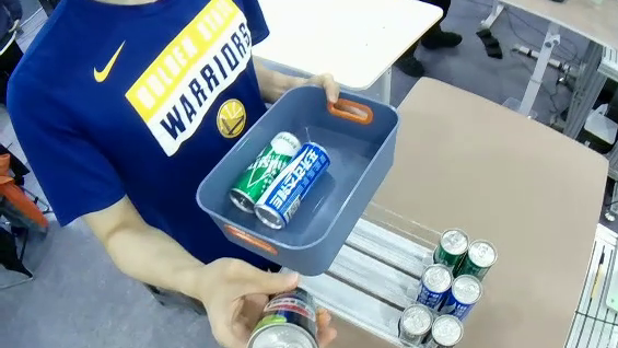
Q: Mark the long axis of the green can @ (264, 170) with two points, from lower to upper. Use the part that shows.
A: (235, 205) and (293, 135)
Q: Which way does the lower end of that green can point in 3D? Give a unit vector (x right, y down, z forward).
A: [-0.54, 0.70, -0.46]
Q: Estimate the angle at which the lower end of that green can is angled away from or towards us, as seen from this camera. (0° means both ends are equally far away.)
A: 24 deg towards.
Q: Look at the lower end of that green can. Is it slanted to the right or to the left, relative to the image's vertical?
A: Left.
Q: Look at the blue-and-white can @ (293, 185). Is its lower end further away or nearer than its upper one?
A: Nearer.
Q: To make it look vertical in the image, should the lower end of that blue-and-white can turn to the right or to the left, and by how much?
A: Turn it 37 deg right.
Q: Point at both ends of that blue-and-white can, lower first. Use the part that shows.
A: (264, 223) and (322, 148)
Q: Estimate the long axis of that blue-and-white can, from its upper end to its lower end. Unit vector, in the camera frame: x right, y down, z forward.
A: [-0.52, 0.69, -0.49]
